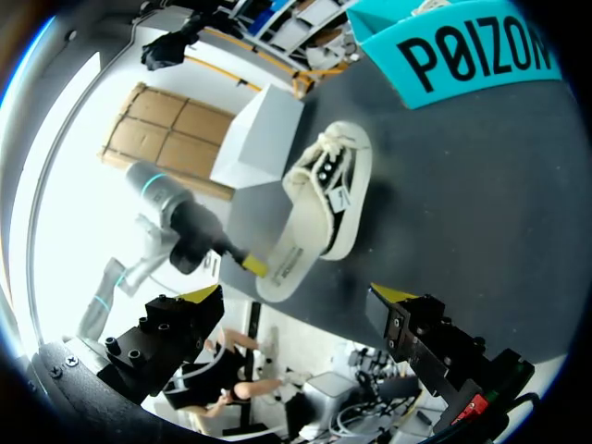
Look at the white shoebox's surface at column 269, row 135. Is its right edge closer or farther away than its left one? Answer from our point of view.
farther away
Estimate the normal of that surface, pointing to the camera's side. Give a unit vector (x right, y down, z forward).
x=0.59, y=0.09, z=-0.80
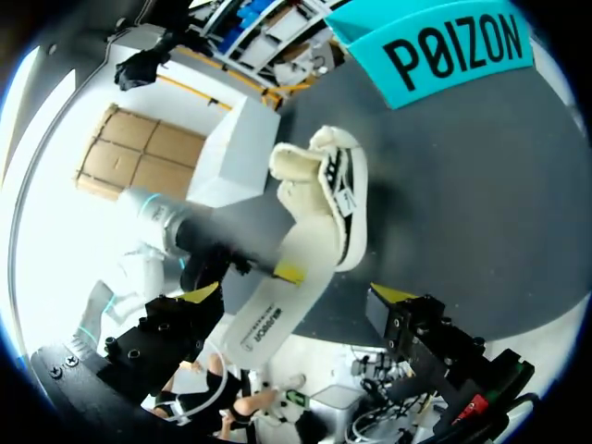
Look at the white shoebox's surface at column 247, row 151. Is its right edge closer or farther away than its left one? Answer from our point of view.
farther away
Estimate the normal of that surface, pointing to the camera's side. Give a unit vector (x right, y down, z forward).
x=0.70, y=-0.04, z=-0.72
